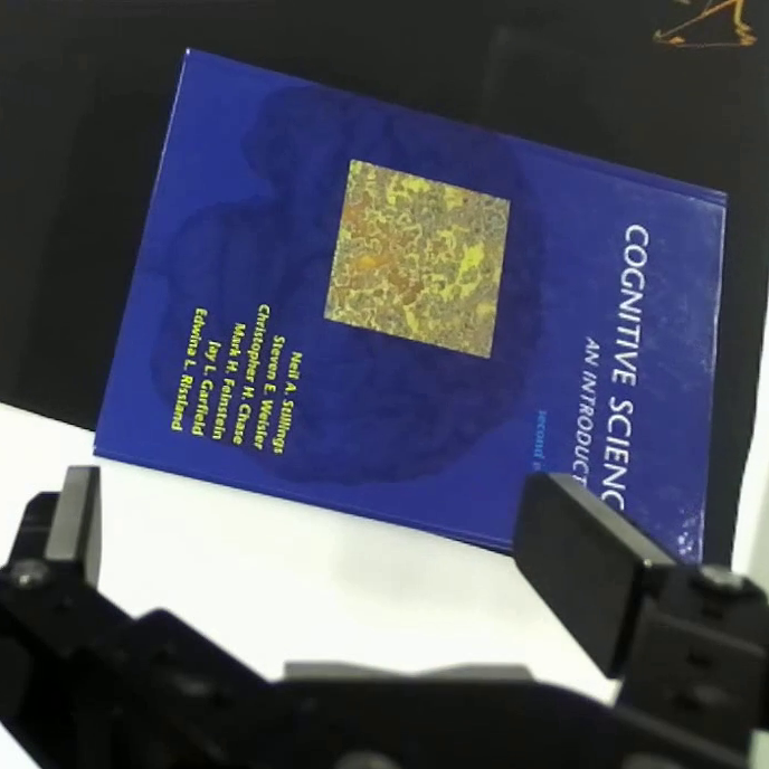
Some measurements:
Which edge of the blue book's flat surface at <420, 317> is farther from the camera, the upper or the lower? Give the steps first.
Normal (right, down, forward): [0.38, -0.20, -0.90]
Result: upper
